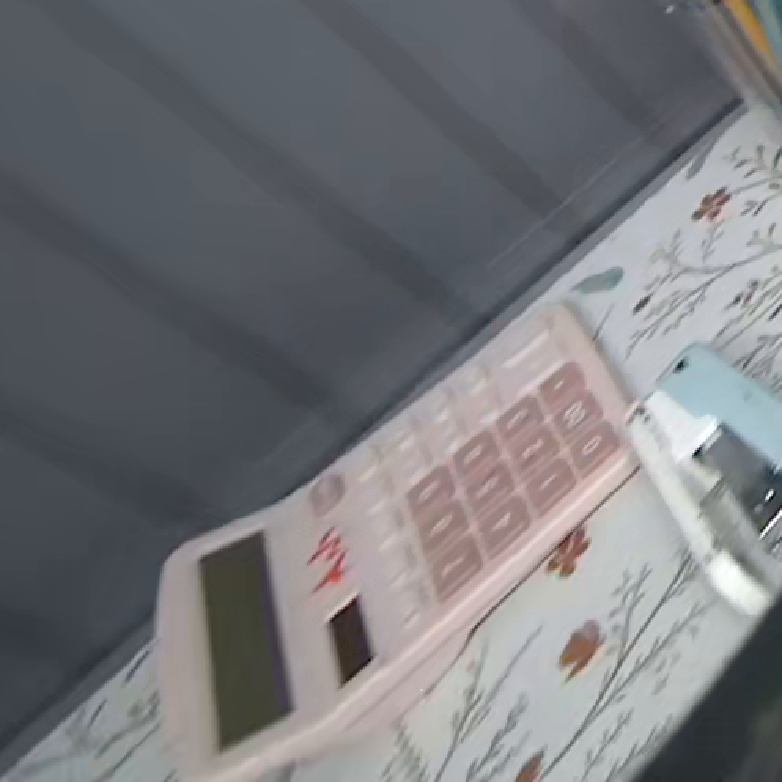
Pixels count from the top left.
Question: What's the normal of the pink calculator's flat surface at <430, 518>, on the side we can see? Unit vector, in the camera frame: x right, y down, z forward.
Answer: [-0.57, -0.63, -0.53]

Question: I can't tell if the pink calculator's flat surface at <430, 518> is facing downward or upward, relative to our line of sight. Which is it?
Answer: upward

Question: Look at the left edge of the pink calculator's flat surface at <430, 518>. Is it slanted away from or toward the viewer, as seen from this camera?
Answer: away from the viewer

